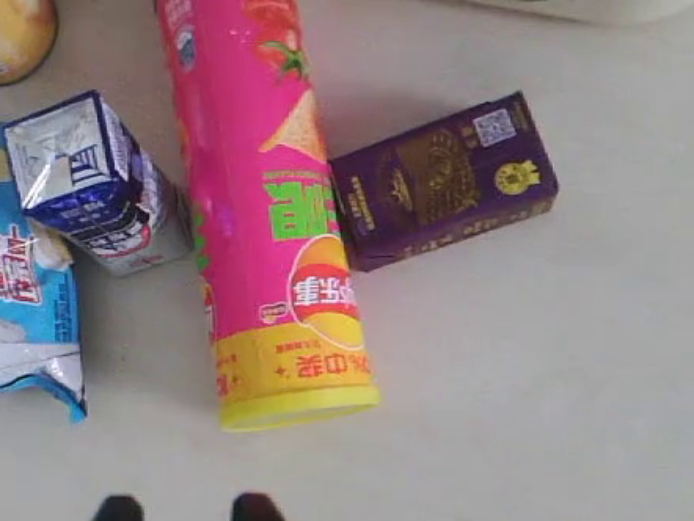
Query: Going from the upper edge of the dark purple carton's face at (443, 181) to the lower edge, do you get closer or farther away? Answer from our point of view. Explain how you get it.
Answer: Normal (right, down, forward): x=-0.14, y=-0.26, z=-0.96
Result: closer
